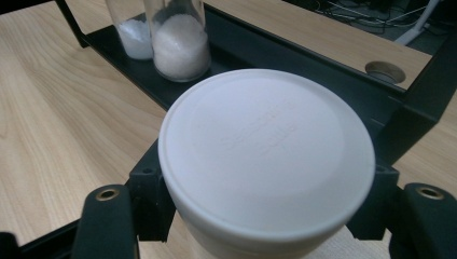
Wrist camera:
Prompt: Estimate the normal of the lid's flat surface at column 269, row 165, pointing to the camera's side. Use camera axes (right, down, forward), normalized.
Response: [0.00, -0.62, -0.79]

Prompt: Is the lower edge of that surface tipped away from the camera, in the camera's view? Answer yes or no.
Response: no

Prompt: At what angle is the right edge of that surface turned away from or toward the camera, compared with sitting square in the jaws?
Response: 0°

